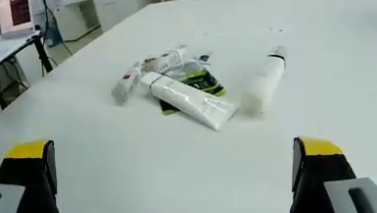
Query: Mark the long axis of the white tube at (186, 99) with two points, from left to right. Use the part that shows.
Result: (142, 77) and (231, 119)
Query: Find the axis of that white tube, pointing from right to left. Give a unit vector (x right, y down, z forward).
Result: [-0.80, -0.40, 0.44]
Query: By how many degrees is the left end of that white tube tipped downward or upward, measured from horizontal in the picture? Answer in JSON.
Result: {"direction": "up", "degrees": 25}
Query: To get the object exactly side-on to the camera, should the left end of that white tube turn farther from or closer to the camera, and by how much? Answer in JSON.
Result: {"turn": "closer", "degrees": 29}
